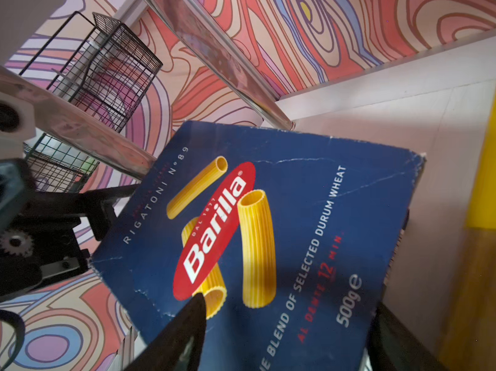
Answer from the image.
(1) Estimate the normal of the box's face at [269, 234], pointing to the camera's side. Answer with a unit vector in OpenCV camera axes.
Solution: (-0.54, -0.46, -0.70)
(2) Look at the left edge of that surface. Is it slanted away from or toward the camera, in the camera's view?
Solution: away from the camera
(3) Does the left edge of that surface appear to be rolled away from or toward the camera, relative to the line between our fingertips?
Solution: away from the camera
